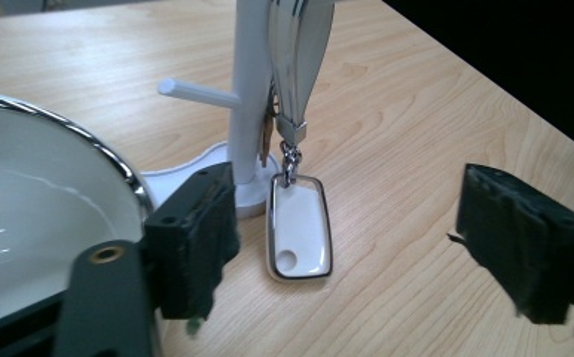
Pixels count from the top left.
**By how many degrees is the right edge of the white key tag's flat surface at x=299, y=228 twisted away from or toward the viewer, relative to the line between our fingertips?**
Away by 15 degrees.

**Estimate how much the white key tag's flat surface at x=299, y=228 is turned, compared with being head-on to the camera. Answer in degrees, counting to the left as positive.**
-13

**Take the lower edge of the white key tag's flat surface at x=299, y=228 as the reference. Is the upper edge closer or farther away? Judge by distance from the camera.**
Farther away.

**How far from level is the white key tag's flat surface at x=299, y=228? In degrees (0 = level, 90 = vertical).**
8 degrees.

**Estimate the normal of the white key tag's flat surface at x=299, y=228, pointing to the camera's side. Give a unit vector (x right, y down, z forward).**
[0.19, -0.48, -0.86]

